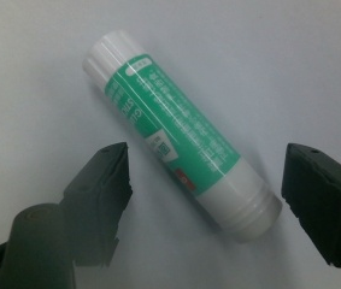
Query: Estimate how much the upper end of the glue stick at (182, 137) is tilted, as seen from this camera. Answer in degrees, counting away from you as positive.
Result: 3
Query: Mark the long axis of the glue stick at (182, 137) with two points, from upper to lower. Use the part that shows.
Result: (99, 40) and (263, 232)
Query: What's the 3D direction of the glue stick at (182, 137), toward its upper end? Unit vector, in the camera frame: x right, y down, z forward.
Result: (-0.65, -0.76, 0.05)
